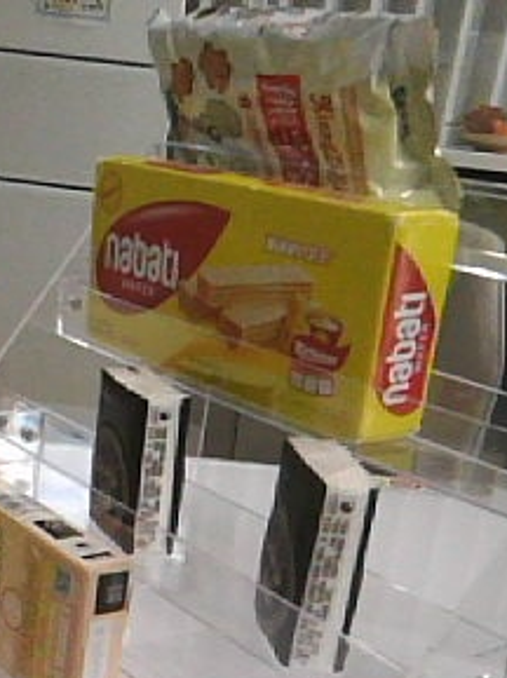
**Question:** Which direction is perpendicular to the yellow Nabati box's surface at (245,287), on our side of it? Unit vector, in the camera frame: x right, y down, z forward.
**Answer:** [-0.73, 0.06, -0.68]

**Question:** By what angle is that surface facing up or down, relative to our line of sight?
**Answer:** 3 degrees down

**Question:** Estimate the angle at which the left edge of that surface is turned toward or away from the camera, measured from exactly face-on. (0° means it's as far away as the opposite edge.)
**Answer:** 47 degrees away

